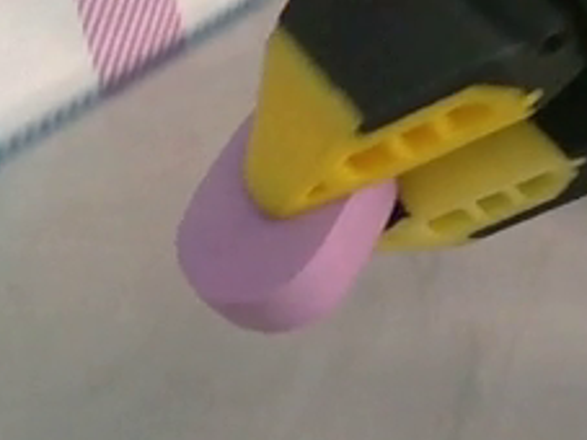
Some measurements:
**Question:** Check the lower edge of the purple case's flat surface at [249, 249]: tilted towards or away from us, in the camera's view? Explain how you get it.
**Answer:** Normal (right, down, forward): x=-0.47, y=-0.52, z=-0.72
Result: Towards.

